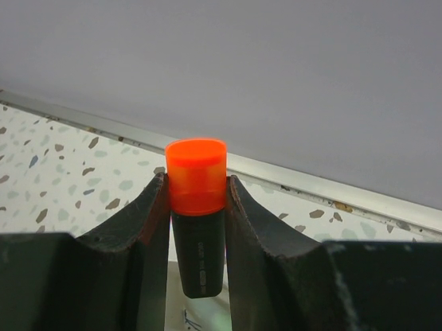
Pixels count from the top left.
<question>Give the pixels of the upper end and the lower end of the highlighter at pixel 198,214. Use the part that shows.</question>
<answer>194,139 and 202,297</answer>
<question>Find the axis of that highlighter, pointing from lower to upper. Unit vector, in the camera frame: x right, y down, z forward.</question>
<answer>(-0.02, -0.92, -0.40)</answer>
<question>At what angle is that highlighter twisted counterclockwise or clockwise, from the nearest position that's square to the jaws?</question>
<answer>Counterclockwise by 3 degrees.</answer>
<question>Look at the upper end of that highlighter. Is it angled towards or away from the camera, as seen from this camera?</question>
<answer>Towards the camera.</answer>
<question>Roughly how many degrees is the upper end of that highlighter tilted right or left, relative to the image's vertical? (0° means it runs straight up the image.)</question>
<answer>Left by 3 degrees.</answer>
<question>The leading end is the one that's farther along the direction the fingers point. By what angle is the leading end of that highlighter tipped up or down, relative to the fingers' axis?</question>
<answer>Up by 59 degrees.</answer>
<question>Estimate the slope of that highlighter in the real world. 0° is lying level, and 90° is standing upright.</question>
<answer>52 degrees.</answer>
